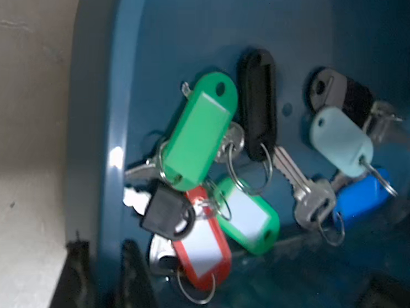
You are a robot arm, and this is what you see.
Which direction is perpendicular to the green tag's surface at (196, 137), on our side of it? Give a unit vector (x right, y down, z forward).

(0.52, 0.11, -0.85)

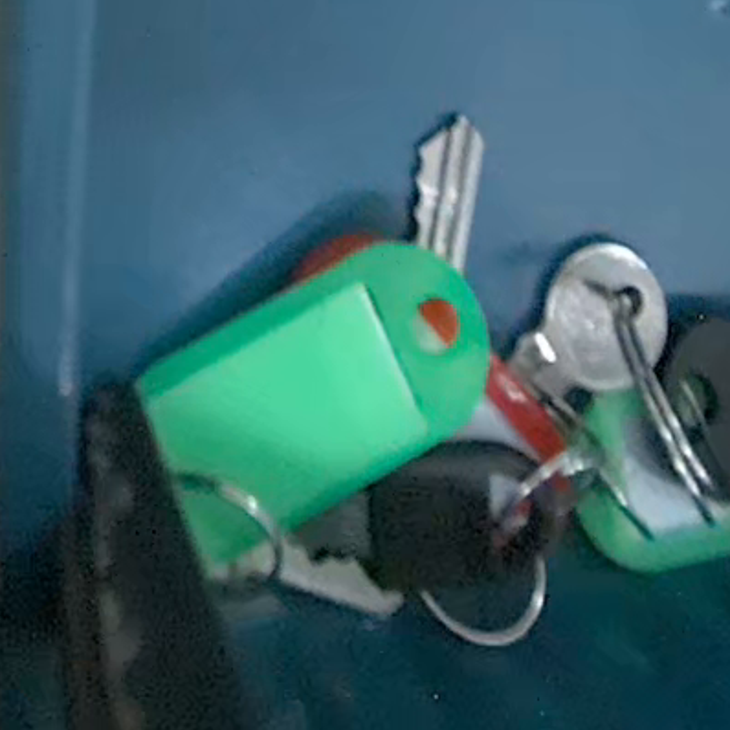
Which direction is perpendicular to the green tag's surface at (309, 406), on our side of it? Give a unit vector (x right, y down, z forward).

(0.31, 0.38, -0.87)

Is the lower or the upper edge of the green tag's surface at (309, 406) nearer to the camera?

The upper edge.

